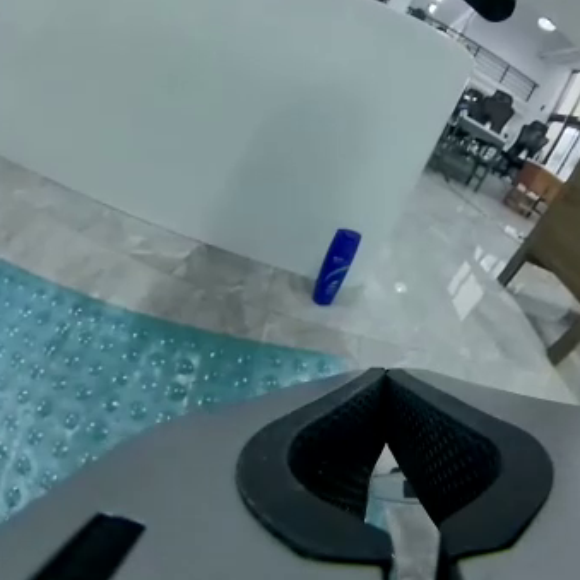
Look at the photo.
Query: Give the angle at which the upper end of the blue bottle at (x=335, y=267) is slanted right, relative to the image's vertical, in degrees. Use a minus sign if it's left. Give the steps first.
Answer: Ends: upper (x=352, y=229); lower (x=318, y=305)
Result: 24
